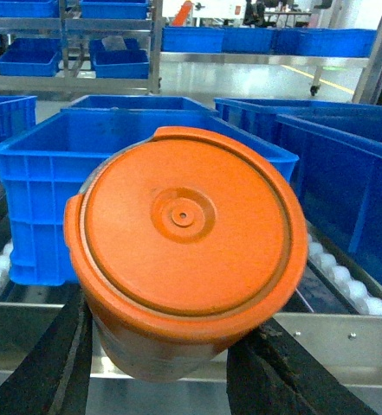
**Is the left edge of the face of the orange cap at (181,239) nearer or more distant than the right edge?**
nearer

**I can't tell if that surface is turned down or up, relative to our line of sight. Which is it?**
up

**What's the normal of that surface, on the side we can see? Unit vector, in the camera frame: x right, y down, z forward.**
[0.20, -0.38, -0.90]

